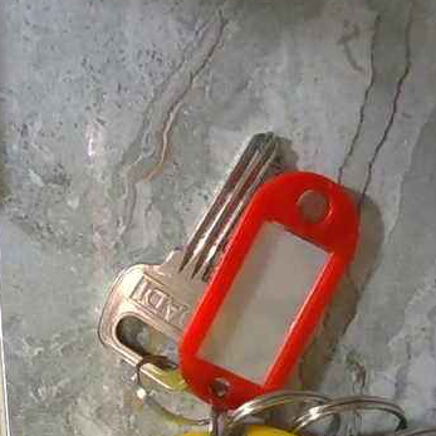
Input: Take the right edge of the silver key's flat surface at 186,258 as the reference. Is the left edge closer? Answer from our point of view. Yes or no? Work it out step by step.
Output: Normal (right, down, forward): [-0.10, -0.02, -0.99]
Result: No.
